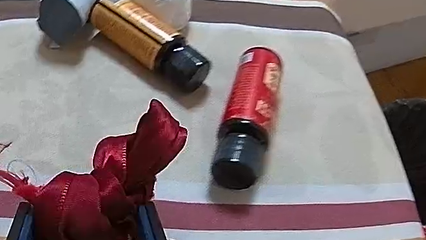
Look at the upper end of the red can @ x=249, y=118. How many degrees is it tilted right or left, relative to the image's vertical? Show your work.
Ends: upper x=265, y=47; lower x=229, y=188
Result: 14° right.
